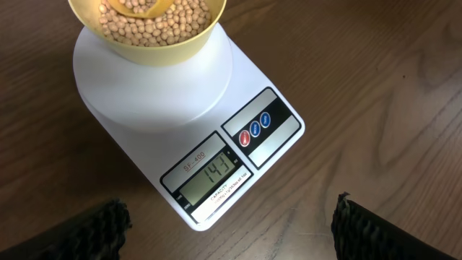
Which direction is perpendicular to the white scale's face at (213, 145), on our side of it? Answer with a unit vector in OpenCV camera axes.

[0.23, -0.18, -0.96]

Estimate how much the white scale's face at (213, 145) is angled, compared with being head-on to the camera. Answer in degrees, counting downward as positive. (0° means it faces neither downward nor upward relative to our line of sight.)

-7

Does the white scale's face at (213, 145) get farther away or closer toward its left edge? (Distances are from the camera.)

Closer

